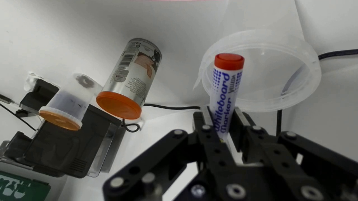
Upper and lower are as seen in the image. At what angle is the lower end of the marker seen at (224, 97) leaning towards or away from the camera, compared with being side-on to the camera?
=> 36° away from the camera.
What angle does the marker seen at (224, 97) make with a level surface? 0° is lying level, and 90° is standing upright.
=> 23°.
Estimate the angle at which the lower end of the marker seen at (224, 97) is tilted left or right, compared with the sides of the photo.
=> 7° left.
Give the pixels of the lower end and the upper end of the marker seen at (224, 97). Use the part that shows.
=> (219, 141) and (229, 53)
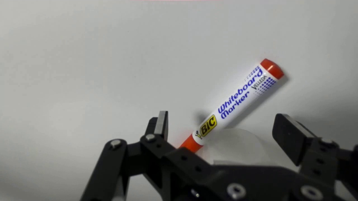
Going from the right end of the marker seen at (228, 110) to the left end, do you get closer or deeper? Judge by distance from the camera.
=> Deeper.
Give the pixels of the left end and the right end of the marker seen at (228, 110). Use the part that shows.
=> (183, 150) and (277, 65)
